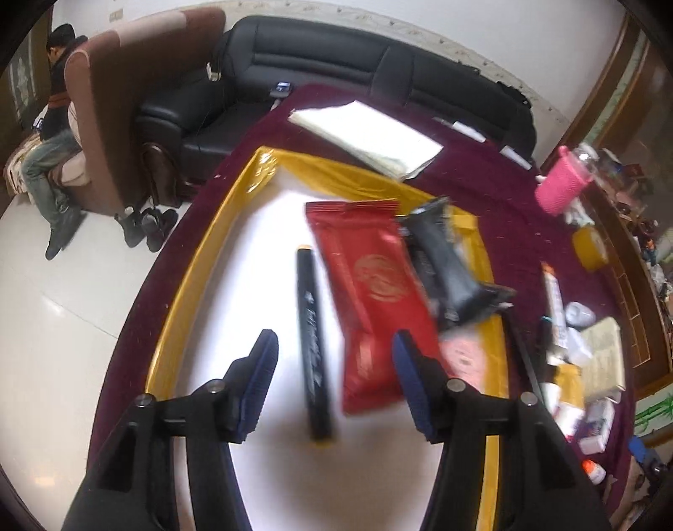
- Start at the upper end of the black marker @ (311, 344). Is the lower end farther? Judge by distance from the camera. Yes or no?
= No
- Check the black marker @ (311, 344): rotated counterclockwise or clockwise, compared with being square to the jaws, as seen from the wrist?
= CCW
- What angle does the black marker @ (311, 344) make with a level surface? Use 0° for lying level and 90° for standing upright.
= 1°
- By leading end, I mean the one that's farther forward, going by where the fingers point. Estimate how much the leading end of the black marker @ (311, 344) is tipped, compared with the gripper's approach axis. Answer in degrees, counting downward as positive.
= -45
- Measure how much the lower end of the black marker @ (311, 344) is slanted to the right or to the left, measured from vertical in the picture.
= Right by 6°
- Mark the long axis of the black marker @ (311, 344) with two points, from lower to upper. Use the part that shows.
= (322, 441) and (303, 246)
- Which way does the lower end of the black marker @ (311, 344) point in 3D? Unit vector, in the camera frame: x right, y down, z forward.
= x=0.12, y=0.86, z=-0.49
